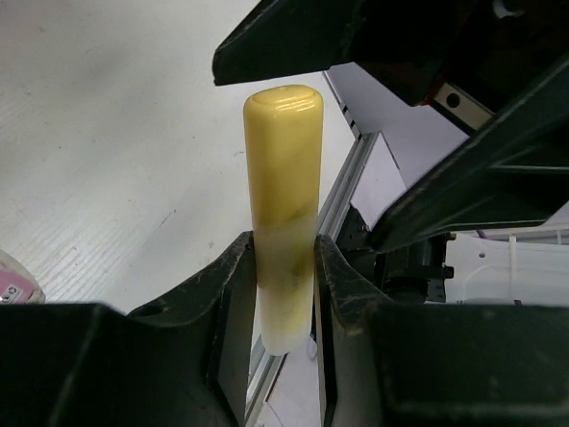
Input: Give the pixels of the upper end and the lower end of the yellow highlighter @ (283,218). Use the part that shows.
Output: (281,85) and (286,354)
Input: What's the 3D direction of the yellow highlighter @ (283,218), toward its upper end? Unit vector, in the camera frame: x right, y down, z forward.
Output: (-0.01, -0.80, -0.60)
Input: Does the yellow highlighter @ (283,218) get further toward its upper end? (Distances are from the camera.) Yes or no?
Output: no
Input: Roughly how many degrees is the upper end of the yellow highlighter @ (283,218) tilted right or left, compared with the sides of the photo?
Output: 1° left
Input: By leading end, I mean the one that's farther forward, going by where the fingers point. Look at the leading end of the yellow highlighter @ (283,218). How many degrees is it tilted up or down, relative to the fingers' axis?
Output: 74° up
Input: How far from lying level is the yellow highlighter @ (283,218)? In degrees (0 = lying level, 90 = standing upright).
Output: 27°
